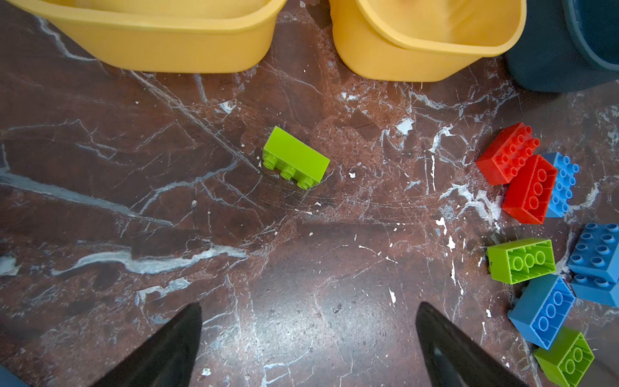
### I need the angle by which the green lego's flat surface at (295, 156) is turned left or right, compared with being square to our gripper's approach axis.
right by 15 degrees

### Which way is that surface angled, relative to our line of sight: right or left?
right

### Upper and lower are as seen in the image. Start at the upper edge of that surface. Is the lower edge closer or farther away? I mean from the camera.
closer

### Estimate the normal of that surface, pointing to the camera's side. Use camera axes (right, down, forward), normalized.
(0.23, -0.08, -0.97)

